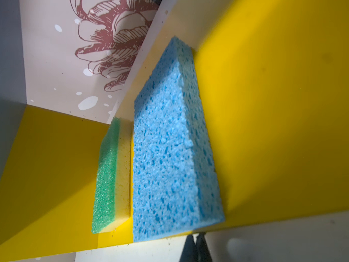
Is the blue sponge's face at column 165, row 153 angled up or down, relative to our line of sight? Up
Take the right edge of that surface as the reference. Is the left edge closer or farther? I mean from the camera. Farther
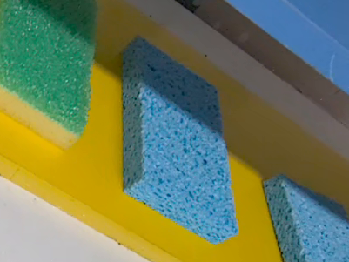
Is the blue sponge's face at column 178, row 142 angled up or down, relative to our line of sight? Up
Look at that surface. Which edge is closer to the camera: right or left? Left
